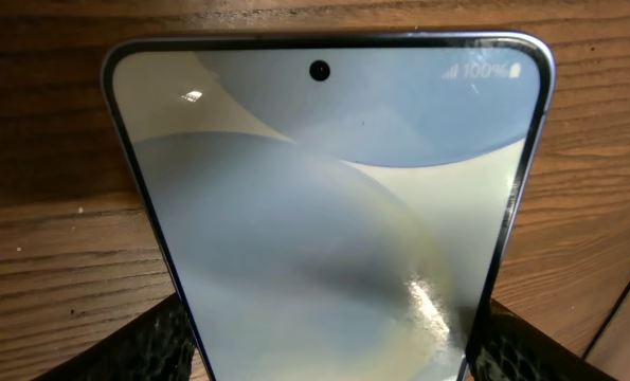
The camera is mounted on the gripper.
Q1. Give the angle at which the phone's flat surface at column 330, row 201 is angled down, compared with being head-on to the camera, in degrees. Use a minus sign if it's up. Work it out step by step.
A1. Normal (right, down, forward): x=-0.05, y=0.45, z=-0.89
Result: 28

